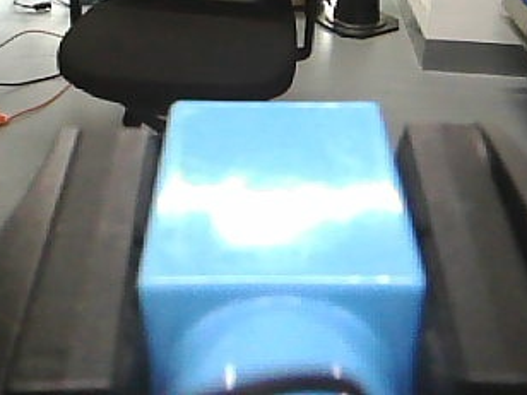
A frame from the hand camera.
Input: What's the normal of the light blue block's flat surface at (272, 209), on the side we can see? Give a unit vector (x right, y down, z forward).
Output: [0.01, -0.75, -0.66]
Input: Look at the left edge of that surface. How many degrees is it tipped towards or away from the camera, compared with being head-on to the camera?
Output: Towards the camera by 2 degrees.
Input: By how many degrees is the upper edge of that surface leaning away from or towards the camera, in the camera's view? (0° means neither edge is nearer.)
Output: Away from the camera by 48 degrees.
